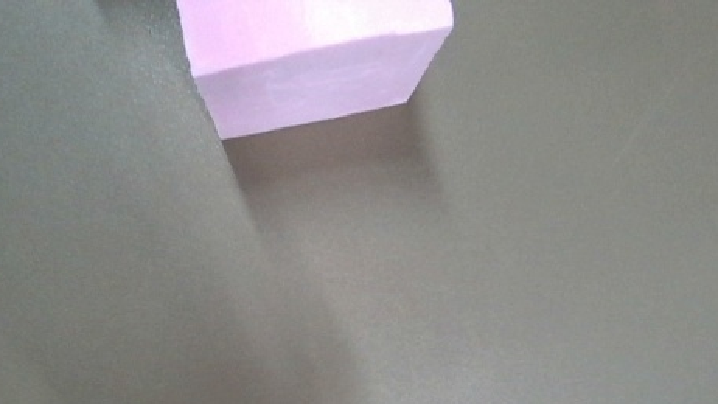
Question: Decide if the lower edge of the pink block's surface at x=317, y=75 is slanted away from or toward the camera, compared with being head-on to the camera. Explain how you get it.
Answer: Normal (right, down, forward): x=0.20, y=0.97, z=-0.14
Result: Away.

